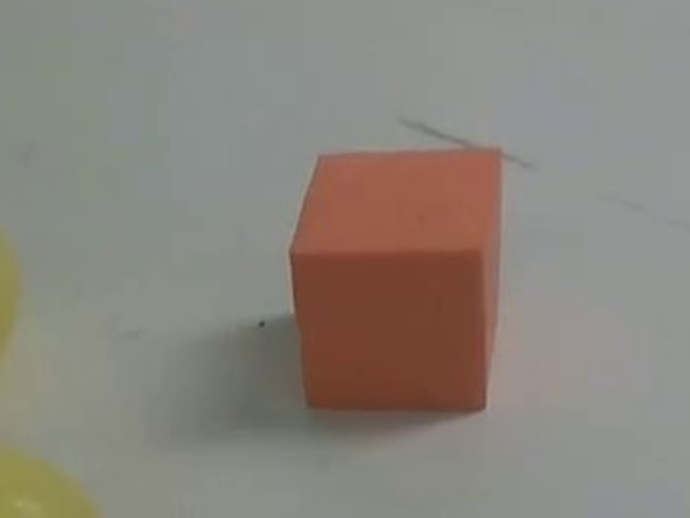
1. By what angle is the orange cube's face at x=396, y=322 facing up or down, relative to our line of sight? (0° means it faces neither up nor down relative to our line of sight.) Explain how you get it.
Normal (right, down, forward): [-0.13, 0.56, -0.82]
Result: down by 36°
